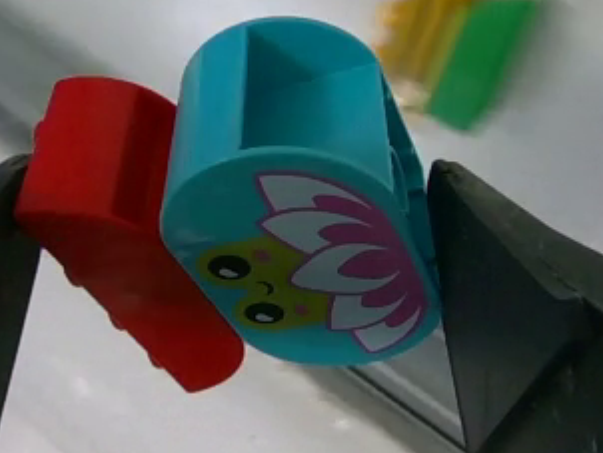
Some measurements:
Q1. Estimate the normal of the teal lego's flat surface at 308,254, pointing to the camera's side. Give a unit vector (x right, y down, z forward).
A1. (0.03, 0.79, -0.61)

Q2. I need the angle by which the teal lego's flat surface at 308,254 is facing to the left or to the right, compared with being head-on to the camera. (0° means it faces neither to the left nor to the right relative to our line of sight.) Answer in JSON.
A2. {"direction": "right", "degrees": 4}

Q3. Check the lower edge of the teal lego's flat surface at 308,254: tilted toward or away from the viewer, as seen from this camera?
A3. away

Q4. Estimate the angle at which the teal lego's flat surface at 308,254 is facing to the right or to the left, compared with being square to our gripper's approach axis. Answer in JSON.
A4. {"direction": "right", "degrees": 1}

